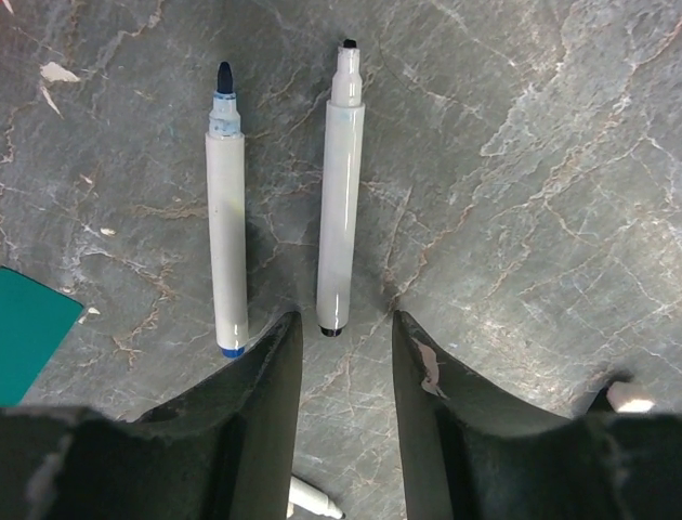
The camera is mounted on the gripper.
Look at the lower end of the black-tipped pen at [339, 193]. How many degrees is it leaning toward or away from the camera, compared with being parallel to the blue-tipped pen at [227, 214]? 0°
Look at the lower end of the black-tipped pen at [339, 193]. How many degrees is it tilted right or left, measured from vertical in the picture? Left by 3°
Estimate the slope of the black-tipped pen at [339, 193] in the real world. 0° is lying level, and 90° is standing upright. 0°
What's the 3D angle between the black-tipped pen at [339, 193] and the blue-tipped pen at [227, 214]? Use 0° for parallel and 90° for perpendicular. 3°
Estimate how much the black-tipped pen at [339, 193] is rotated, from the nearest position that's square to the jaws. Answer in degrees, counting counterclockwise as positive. -4
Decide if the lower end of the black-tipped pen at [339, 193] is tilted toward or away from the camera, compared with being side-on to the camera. Away
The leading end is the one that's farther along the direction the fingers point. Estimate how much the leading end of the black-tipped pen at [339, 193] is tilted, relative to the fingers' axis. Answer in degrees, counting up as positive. 74
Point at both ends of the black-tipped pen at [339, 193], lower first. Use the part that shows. [331, 336] and [348, 39]
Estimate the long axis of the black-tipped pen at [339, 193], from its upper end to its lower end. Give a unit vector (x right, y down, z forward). x=-0.05, y=0.82, z=0.57
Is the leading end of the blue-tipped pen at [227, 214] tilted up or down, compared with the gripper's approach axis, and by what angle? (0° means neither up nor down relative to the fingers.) Up by 74°
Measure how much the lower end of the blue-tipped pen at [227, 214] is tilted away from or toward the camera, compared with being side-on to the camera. Away by 32°
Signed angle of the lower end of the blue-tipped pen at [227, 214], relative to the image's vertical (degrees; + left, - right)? -2
